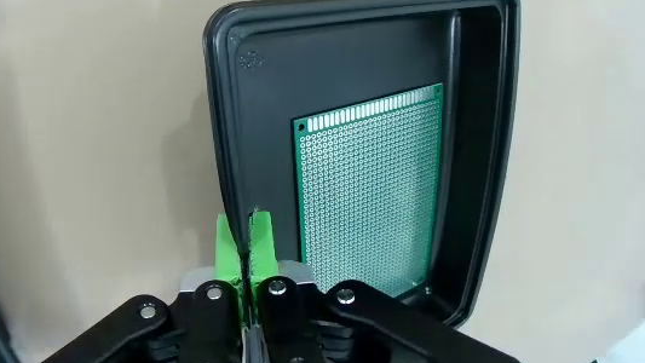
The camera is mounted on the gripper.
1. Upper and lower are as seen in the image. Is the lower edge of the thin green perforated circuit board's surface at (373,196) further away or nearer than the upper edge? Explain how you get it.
Normal (right, down, forward): x=0.47, y=0.40, z=-0.79
Result: further away
